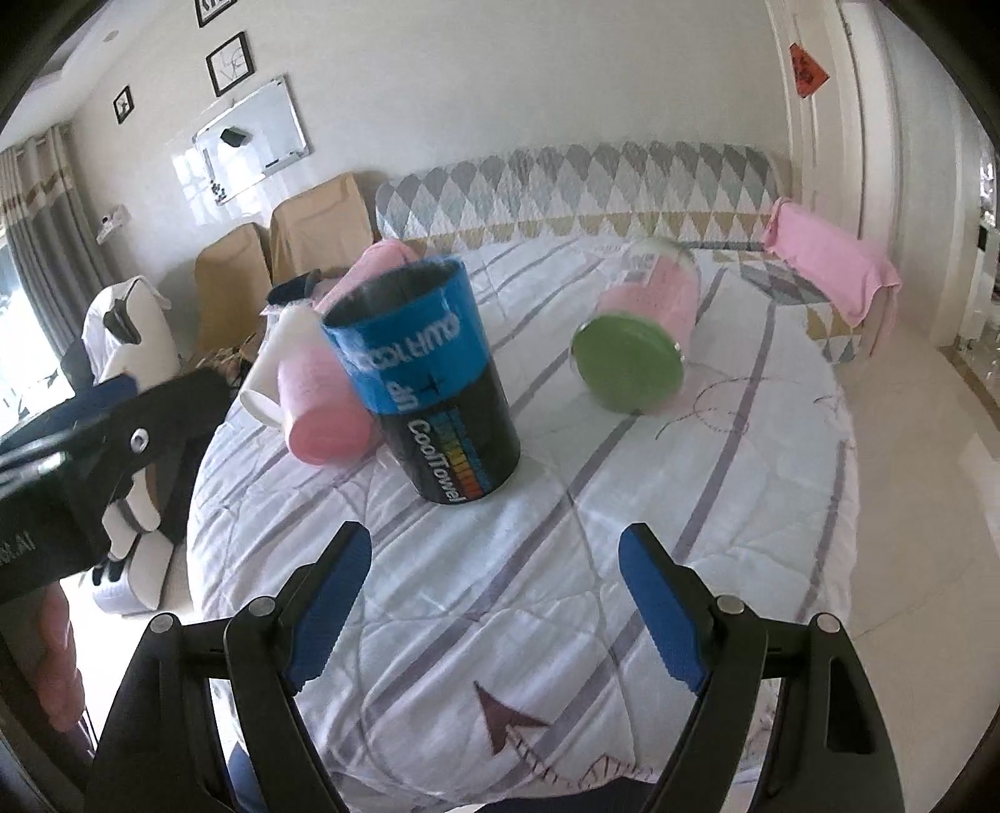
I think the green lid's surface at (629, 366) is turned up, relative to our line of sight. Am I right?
No.

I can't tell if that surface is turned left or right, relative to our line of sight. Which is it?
Left.

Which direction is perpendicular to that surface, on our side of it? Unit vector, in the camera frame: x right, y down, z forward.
[-0.45, 0.62, -0.64]

